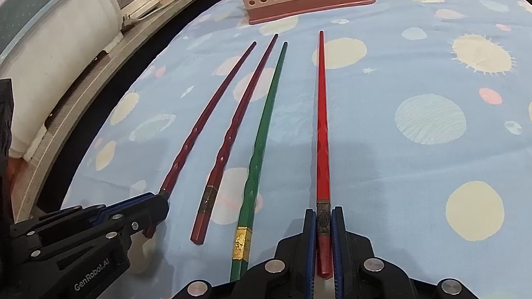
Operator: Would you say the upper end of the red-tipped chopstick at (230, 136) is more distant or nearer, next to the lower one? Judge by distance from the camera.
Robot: More distant.
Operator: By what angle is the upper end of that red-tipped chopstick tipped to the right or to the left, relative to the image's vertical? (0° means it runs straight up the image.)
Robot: To the right by 21 degrees.
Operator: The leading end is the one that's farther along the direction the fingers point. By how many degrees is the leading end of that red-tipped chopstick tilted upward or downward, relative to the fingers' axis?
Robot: Upward by 41 degrees.
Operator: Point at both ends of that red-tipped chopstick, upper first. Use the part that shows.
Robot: (277, 34) and (195, 244)
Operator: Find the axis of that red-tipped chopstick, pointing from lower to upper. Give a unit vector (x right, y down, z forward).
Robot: (0.22, -0.81, 0.55)
